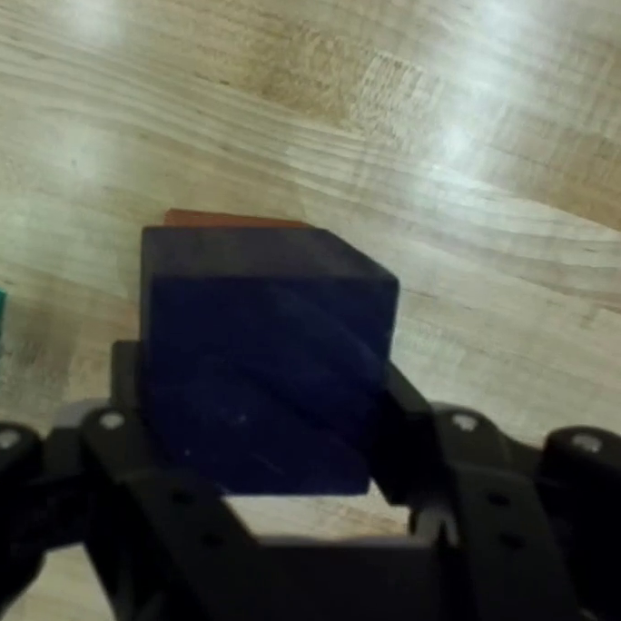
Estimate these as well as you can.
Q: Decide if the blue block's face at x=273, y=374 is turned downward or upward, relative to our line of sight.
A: down
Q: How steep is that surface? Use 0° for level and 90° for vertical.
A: 6 degrees
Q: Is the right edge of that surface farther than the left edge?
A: yep
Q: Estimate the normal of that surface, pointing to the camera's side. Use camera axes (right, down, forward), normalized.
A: (0.33, 0.24, -0.91)
